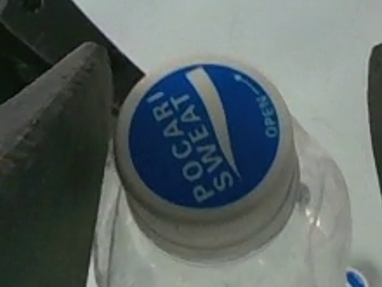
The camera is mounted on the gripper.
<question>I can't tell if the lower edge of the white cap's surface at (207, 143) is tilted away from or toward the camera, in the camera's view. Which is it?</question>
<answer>Toward the camera</answer>
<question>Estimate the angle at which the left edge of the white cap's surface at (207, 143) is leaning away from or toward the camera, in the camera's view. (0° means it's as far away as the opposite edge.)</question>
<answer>2 deg away from the camera</answer>
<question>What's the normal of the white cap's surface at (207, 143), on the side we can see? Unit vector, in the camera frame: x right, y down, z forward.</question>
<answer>[-0.05, -0.15, -0.99]</answer>
